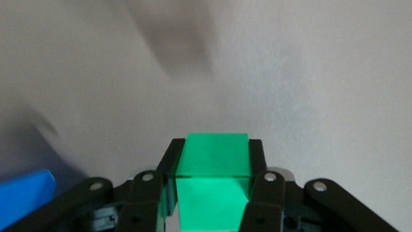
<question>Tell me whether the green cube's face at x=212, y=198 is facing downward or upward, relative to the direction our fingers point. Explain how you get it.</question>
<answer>Normal (right, down, forward): (-0.08, 0.45, -0.89)
Fingers: (0.10, -0.28, 0.96)
Result: Downward</answer>
